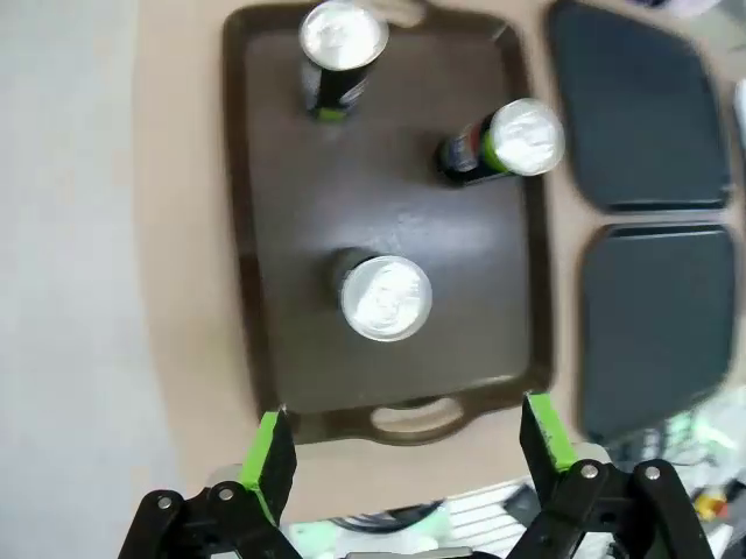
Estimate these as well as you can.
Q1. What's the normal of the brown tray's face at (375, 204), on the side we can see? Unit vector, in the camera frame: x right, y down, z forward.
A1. (0.19, 0.09, -0.98)

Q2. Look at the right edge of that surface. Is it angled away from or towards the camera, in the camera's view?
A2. Away

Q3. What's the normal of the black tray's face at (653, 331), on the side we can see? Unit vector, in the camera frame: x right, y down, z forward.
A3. (0.18, 0.09, -0.98)

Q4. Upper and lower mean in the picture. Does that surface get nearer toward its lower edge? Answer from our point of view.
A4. No

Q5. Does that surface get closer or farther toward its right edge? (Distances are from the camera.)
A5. Farther

